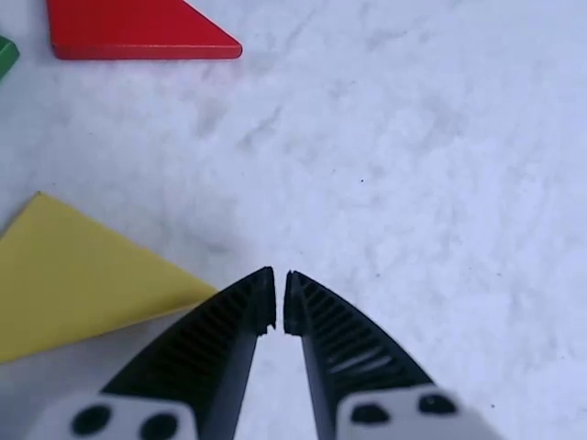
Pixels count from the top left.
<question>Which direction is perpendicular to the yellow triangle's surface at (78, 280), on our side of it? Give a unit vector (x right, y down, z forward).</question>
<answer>[0.28, -0.20, -0.94]</answer>
